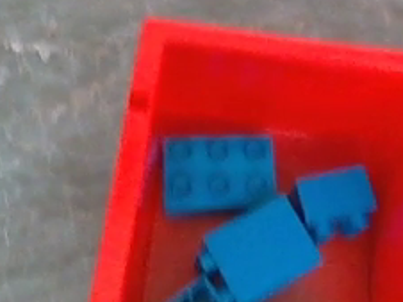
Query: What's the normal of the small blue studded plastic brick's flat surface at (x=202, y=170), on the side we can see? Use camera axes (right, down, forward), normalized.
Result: (0.06, -0.35, -0.93)
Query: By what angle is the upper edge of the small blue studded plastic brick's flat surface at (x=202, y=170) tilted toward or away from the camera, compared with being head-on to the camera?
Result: Away by 19°
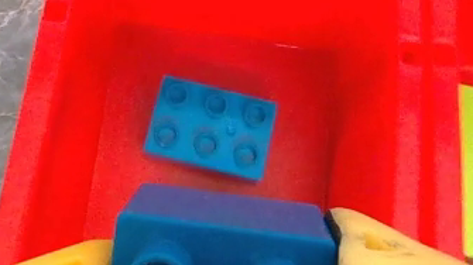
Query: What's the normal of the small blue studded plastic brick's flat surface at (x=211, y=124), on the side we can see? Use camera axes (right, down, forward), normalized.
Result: (0.08, -0.12, -0.99)
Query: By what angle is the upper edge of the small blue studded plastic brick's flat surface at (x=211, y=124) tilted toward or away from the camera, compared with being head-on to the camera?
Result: Away by 8°
